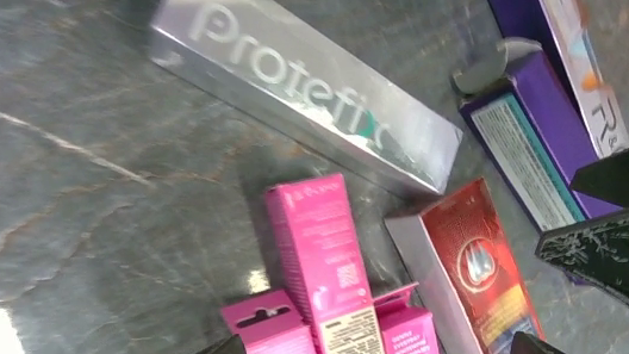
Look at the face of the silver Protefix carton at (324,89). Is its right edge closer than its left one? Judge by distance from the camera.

No.

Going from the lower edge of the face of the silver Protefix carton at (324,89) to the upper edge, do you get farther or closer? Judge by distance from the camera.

Farther.

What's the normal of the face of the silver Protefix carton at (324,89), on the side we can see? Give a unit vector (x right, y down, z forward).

[0.38, -0.15, -0.91]

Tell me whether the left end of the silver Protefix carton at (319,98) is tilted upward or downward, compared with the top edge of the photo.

Upward.

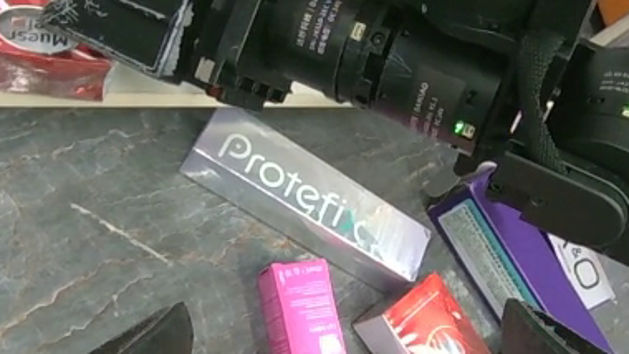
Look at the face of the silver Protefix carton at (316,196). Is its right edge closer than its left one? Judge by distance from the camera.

No.

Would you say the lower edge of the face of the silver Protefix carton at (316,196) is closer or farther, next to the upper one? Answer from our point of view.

Closer.

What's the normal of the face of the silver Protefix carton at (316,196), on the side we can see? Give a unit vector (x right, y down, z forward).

[0.43, -0.36, -0.83]

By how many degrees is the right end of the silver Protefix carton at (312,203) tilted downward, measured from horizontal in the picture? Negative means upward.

33

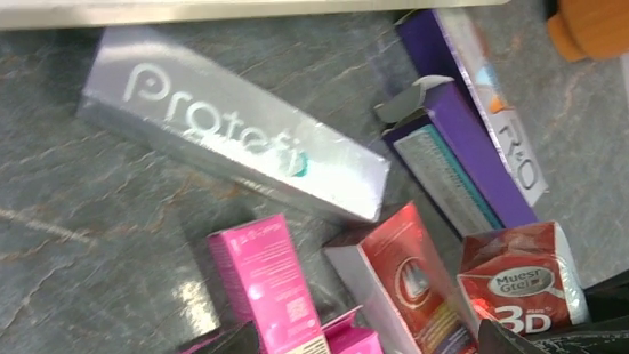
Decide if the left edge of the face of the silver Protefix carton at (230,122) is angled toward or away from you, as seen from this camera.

Toward me.

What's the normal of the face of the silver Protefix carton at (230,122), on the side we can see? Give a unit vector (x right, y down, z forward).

[0.52, -0.18, -0.84]

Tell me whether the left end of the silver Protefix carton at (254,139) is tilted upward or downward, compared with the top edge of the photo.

Upward.

